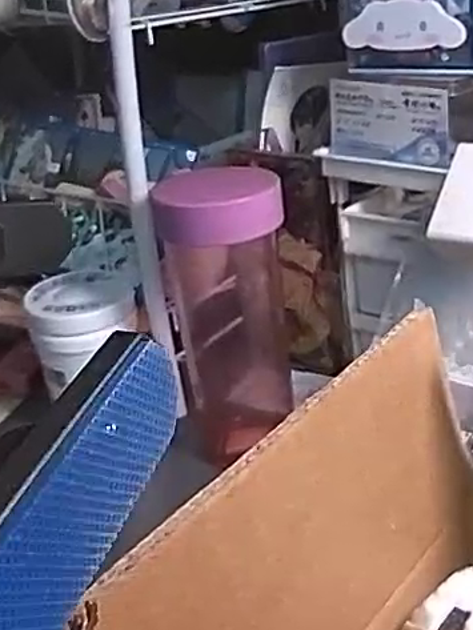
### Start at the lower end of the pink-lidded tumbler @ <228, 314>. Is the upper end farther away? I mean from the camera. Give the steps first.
Ends: upper <207, 167>; lower <256, 460>
Axis, lower to upper (right, down, forward): x=-0.13, y=-0.87, z=-0.48
Result: No

